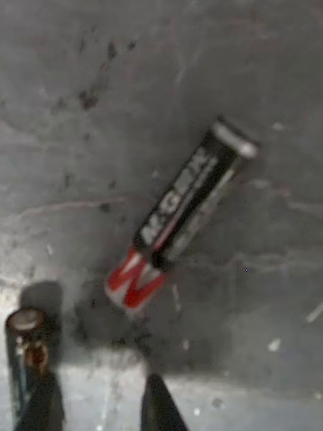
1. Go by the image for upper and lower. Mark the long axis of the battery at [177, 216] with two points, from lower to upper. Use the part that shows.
[118, 306] and [236, 127]
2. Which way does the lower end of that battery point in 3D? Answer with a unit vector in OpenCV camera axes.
[-0.55, 0.79, 0.25]
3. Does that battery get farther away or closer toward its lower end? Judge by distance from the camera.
farther away
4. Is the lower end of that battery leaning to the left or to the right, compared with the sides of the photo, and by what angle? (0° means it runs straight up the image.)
left by 33°
